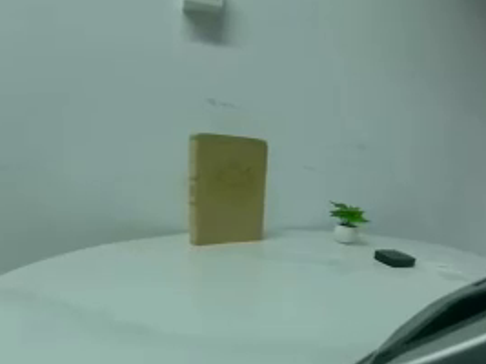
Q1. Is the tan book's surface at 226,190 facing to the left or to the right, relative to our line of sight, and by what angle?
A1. 21 degrees to the right

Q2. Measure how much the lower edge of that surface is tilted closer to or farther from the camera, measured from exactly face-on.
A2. 5 degrees farther from the camera

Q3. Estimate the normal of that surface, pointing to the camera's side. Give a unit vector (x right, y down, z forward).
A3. x=0.42, y=0.06, z=-0.91

